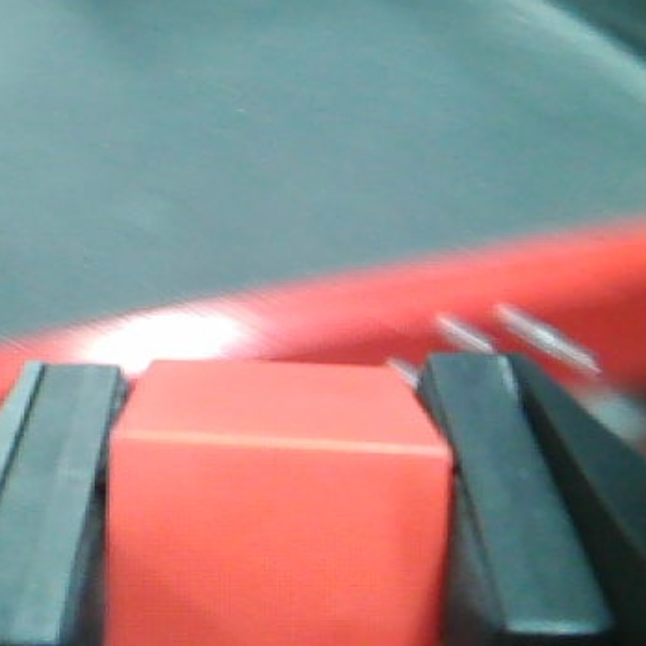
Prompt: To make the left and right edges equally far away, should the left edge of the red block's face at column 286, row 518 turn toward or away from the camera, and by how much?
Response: 0°

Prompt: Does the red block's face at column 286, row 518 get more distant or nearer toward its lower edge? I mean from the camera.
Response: More distant

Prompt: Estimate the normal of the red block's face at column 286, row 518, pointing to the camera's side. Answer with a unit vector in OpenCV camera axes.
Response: x=0.04, y=0.23, z=-0.97

